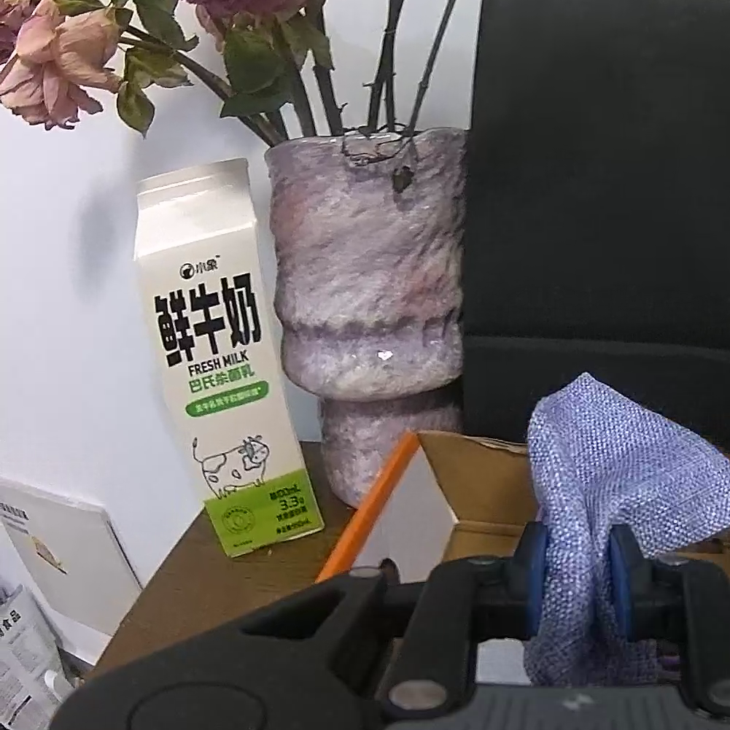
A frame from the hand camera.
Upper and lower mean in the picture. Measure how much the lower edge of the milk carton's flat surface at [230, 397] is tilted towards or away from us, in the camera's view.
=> Away by 22 degrees
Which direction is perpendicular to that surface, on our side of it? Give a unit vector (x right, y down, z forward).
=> (0.26, 0.32, -0.91)
